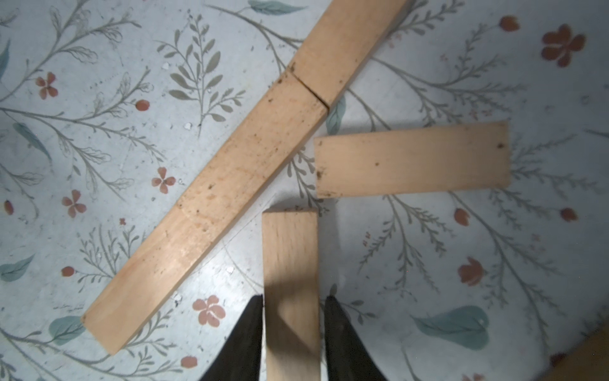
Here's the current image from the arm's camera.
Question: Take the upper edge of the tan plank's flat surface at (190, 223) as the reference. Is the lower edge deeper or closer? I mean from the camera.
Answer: Deeper.

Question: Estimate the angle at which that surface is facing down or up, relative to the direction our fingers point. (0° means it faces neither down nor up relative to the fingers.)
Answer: 23° up.

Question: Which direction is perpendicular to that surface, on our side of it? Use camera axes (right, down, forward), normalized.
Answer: [-0.04, 0.07, -1.00]

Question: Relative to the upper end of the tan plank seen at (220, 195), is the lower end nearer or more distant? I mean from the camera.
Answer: More distant.

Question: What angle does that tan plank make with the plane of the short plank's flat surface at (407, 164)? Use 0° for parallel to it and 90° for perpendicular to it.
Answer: 1°.

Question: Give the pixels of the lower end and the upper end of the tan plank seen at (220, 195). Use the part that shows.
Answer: (95, 344) and (310, 89)

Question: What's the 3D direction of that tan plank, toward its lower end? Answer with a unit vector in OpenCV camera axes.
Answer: [-0.69, 0.72, 0.08]

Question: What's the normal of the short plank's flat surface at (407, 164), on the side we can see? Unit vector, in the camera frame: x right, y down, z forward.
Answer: [-0.06, 0.08, -1.00]

